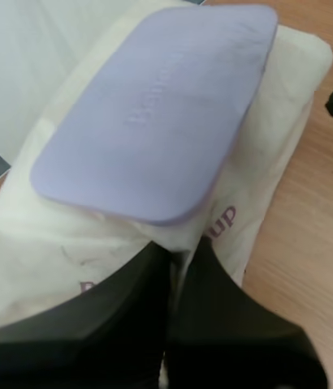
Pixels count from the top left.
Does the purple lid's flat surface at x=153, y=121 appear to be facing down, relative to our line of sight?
no

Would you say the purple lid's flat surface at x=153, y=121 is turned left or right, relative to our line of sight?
left

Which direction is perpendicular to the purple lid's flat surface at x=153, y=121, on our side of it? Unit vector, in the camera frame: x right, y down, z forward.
[-0.26, -0.49, -0.83]

